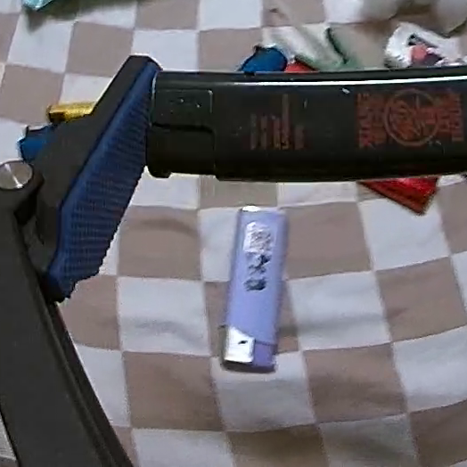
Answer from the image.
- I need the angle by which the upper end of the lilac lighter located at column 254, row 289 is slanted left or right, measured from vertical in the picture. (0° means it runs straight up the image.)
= Right by 5°
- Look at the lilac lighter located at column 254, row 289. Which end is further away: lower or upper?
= The upper end
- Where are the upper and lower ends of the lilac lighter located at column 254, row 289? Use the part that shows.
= column 262, row 208 and column 247, row 370
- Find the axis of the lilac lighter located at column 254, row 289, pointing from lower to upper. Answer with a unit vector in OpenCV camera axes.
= (0.13, -0.95, 0.28)
